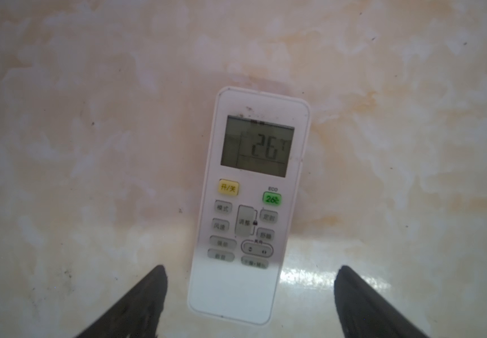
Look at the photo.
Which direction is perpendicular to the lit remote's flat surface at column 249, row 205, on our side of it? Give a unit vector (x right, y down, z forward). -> [-0.07, 0.12, -0.99]
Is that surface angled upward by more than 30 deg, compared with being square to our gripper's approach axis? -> no
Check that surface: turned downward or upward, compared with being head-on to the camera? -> down
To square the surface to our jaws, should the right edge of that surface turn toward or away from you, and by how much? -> turn it away from me by 2 deg
